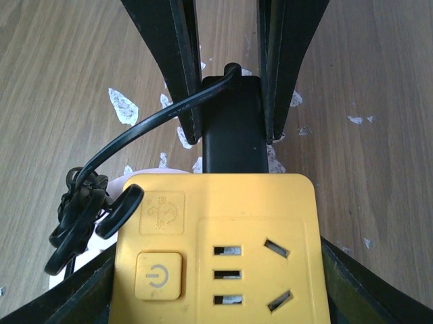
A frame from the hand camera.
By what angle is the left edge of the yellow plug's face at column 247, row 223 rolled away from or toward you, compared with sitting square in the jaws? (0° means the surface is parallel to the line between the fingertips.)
toward me by 2°
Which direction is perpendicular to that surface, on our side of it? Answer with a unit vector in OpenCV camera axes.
[0.02, -0.33, -0.95]
